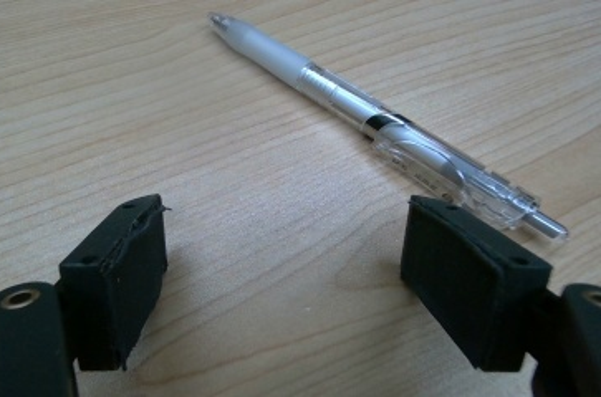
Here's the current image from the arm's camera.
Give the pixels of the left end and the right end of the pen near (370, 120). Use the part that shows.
(209, 14) and (557, 244)

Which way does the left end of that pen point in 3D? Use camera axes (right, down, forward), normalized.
(-0.75, -0.62, 0.23)

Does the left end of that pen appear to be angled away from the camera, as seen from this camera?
Yes

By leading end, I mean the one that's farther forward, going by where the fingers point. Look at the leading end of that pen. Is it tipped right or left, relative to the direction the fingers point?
Left

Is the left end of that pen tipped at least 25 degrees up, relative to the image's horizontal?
Yes

